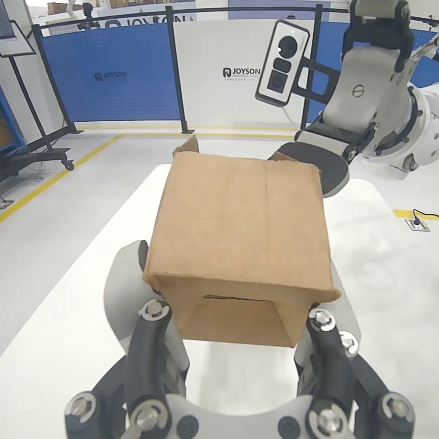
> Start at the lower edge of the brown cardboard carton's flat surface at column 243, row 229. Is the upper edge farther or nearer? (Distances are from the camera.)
Farther
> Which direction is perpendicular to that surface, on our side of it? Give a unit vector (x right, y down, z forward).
(0.00, -0.61, -0.79)
